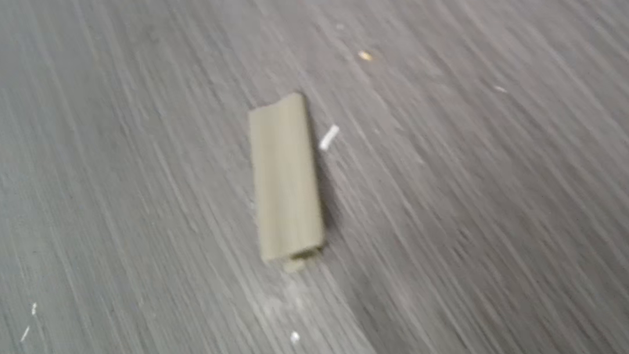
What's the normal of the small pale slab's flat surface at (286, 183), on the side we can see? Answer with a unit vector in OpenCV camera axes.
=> [-0.49, -0.20, -0.85]
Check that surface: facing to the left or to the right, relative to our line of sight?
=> To the left
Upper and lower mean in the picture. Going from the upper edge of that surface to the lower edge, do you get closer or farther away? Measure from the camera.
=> Closer
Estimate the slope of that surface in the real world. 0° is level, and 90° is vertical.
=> 4 degrees
